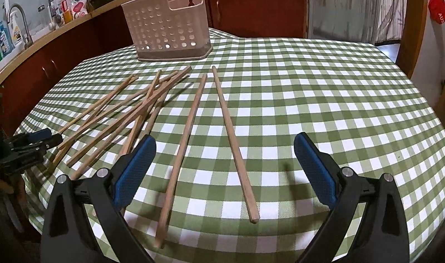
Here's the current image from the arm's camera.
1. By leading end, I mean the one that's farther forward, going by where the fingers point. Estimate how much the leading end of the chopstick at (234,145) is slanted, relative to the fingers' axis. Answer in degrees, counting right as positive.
-11
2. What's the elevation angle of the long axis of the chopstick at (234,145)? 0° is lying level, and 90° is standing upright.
0°
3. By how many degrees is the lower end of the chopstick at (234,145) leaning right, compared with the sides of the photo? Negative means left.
16
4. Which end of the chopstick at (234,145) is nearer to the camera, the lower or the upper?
the lower end
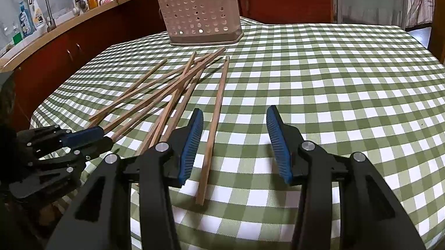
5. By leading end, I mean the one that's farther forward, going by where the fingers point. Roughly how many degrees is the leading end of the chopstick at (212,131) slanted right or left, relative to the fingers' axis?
right by 4°
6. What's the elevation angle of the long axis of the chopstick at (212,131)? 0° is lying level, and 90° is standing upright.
0°
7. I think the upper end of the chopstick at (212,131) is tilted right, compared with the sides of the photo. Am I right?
yes
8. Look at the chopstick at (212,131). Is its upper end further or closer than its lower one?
further
